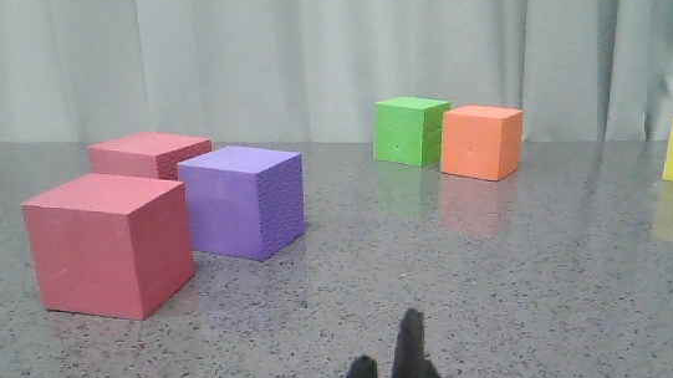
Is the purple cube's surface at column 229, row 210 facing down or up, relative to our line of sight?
down
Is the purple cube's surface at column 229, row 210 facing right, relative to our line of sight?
no
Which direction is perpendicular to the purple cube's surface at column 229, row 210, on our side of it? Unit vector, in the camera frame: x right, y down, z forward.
[-0.40, 0.27, -0.87]
